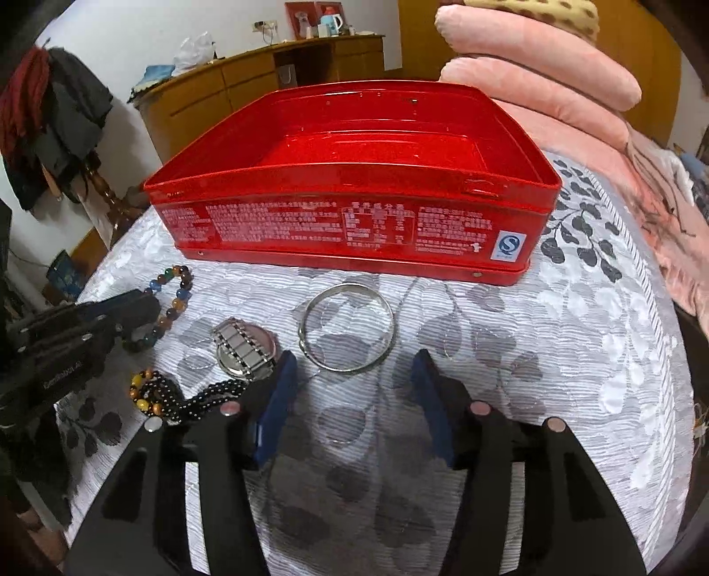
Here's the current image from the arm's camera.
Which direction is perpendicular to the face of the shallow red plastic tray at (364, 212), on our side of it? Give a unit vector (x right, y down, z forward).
(-0.18, 0.79, -0.59)
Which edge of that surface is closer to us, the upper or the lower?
upper
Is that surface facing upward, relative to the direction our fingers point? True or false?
false
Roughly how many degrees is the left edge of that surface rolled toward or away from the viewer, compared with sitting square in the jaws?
away by 10 degrees
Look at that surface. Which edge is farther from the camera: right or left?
left
